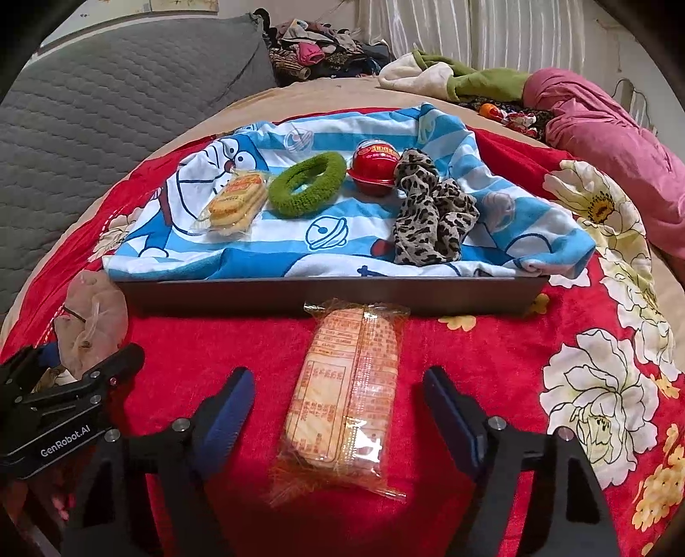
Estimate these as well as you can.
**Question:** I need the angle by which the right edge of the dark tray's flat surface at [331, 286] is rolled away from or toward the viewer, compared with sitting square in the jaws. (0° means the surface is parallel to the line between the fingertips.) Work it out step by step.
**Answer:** Normal (right, down, forward): (-0.06, 0.65, -0.76)
Line between the fingertips: (1.00, 0.00, 0.01)
Result: 4 degrees toward

